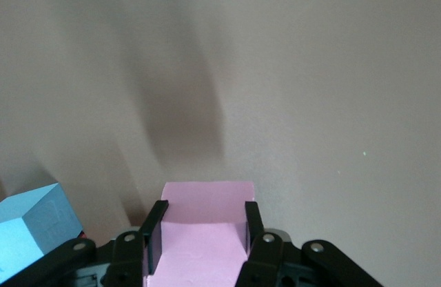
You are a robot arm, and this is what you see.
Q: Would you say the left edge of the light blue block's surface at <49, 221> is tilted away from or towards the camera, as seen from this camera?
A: towards
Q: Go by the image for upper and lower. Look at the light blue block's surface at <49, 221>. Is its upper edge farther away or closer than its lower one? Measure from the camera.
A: farther away
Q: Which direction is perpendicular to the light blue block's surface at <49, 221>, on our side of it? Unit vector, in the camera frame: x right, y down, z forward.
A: [0.96, -0.26, -0.09]
